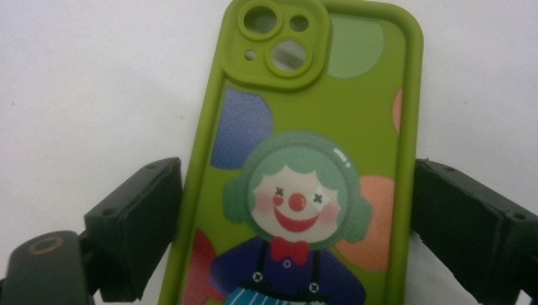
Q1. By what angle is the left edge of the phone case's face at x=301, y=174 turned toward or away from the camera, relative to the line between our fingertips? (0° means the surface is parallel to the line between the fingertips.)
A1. Away from the camera by 3°

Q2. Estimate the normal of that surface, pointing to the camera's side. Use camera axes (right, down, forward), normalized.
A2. x=-0.05, y=-0.18, z=-0.98

